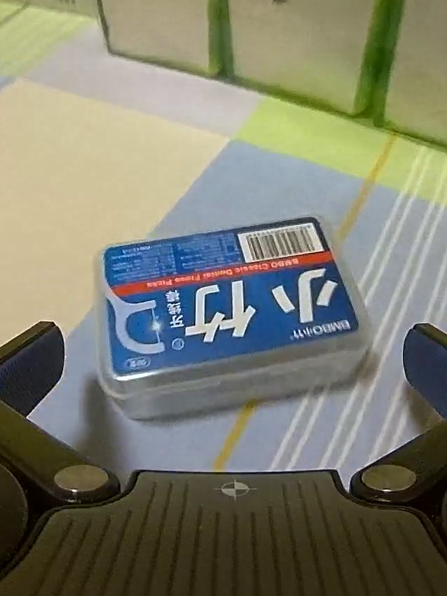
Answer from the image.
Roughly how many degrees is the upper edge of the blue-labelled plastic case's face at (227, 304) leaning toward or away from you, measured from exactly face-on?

Away from me by 31°

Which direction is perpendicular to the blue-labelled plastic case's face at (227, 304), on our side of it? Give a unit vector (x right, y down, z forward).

[-0.02, -0.52, -0.85]

